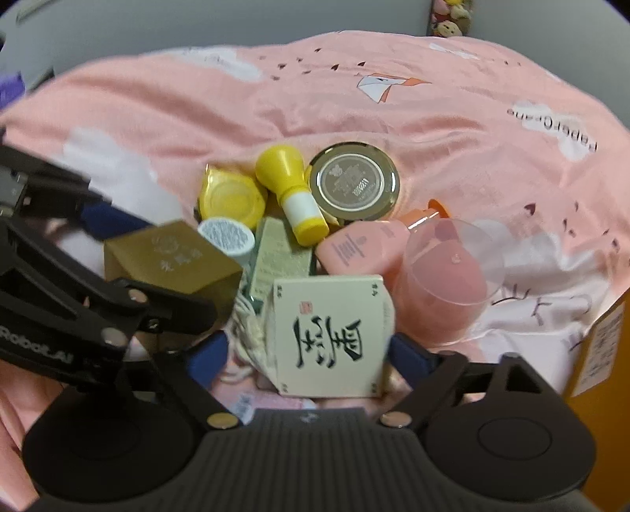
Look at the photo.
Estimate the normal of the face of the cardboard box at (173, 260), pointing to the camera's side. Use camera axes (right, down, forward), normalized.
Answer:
[0.42, -0.73, -0.54]
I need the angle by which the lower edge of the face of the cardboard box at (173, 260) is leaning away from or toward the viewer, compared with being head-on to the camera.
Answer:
47° toward the viewer
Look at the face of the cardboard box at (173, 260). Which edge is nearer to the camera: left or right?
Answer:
the left edge
